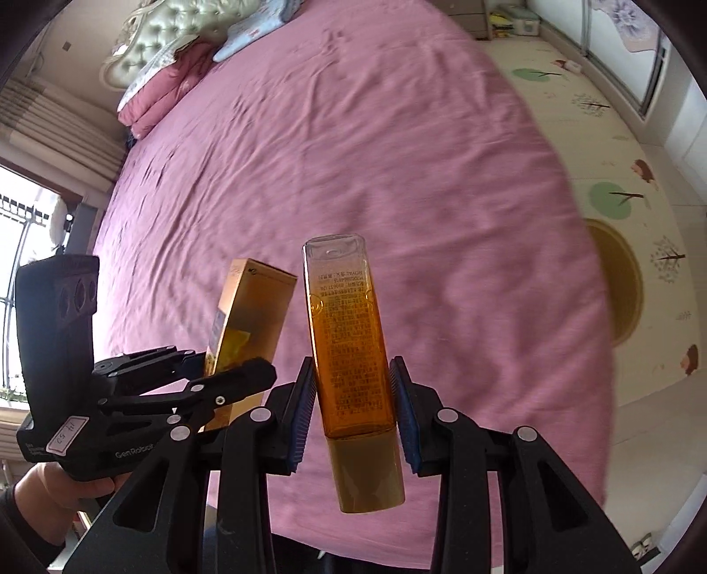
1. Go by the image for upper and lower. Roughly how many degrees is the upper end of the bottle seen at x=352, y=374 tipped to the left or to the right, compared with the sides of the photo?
to the left by 8°
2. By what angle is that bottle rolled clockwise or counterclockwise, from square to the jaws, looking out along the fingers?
counterclockwise by 10°
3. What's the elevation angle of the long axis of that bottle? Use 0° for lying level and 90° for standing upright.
1°
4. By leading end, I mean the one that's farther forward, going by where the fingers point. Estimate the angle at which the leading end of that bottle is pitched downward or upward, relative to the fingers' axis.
upward by 57°
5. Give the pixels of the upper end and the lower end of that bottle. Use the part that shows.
x=333, y=235 and x=374, y=511
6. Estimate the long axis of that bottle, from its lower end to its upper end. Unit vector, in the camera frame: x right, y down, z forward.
[-0.15, -0.93, 0.33]
